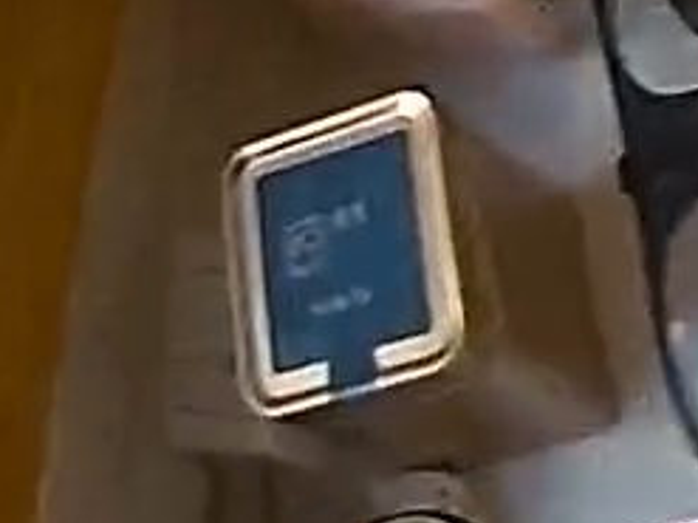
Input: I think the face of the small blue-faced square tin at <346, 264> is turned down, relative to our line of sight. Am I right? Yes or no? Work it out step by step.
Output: Normal (right, down, forward): (-0.56, -0.24, -0.79)
Result: no
